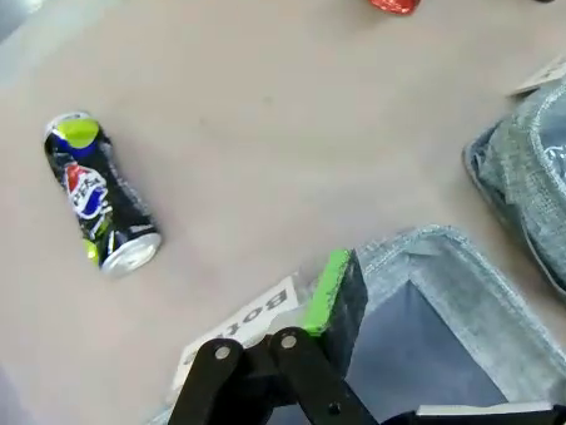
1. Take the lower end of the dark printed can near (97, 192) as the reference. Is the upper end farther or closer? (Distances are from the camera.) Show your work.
Ends: upper (64, 114); lower (137, 268)
Axis, lower to upper (right, down, forward): x=-0.56, y=-0.81, z=0.18
Result: Farther.
